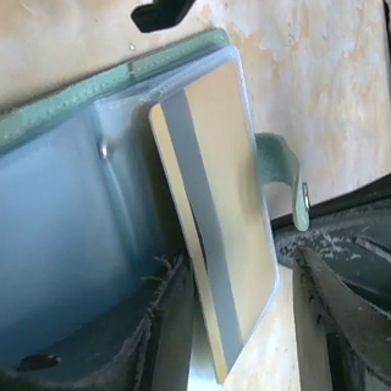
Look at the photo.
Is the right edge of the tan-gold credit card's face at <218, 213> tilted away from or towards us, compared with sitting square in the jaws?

away

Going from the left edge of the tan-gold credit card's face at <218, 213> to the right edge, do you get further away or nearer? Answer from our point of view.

further away

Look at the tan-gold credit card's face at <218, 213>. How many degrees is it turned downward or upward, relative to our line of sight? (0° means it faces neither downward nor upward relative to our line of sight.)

1° down

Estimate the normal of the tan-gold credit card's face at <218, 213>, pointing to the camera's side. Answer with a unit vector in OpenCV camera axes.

(0.88, -0.01, -0.48)

